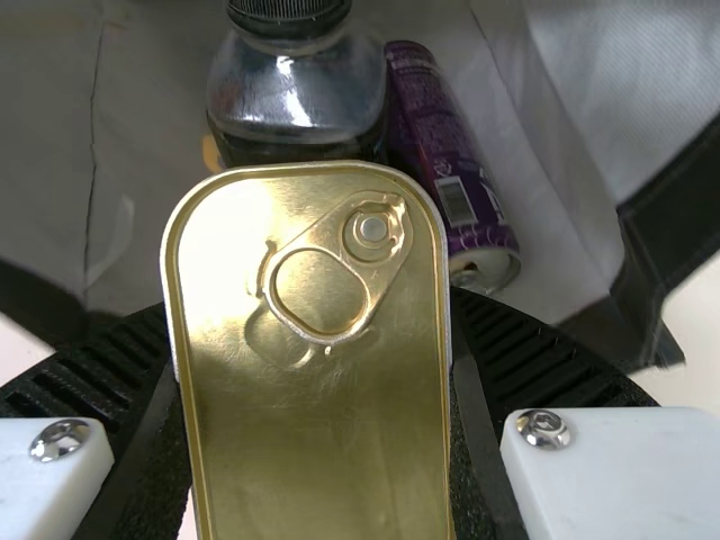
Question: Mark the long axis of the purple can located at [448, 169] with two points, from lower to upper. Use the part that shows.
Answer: [501, 289] and [392, 41]

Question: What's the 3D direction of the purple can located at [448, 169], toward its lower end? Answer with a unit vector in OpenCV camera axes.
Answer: (0.23, 0.85, -0.48)

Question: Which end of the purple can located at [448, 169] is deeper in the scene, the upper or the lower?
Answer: upper

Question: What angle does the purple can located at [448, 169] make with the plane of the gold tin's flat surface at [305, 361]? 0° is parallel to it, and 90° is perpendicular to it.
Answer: 33 deg

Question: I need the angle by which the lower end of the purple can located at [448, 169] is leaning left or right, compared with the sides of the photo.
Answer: 24 deg right

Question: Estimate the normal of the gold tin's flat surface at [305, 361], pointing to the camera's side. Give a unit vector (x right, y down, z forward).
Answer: (0.04, 0.07, -1.00)

